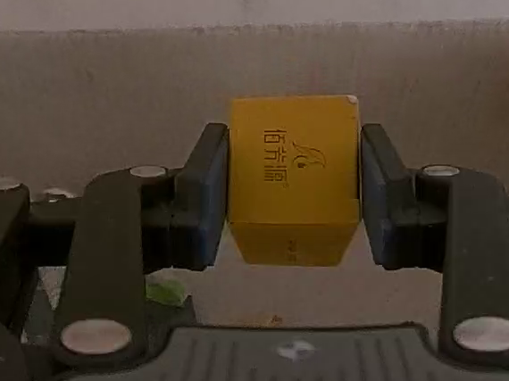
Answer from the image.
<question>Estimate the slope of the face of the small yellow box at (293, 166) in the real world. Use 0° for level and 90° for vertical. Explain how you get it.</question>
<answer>Normal (right, down, forward): (-0.04, -0.33, -0.94)
Up: (0.03, -0.49, -0.87)
Result: 11 degrees</answer>
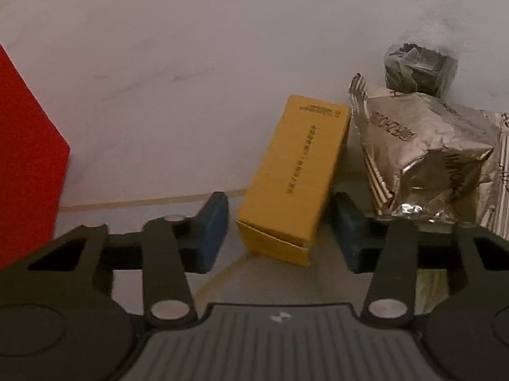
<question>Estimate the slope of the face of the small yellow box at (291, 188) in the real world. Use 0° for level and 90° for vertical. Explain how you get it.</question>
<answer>Normal (right, down, forward): (-0.07, -0.52, -0.85)
Up: (-0.11, -0.47, -0.87)
Result: 4 degrees</answer>
